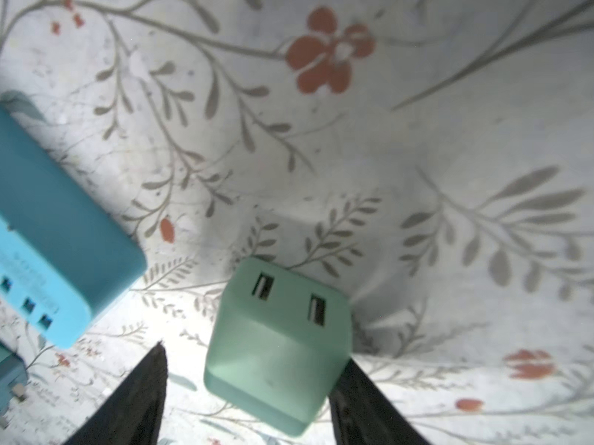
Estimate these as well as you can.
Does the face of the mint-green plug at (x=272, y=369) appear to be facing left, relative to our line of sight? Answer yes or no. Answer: yes
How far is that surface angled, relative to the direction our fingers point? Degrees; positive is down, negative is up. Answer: -11
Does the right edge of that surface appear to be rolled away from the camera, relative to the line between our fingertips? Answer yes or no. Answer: no
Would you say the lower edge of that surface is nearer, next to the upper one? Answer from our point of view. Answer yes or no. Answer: no
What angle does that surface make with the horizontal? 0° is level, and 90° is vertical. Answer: 11°
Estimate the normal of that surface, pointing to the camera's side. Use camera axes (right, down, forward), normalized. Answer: [-0.11, 0.27, -0.95]
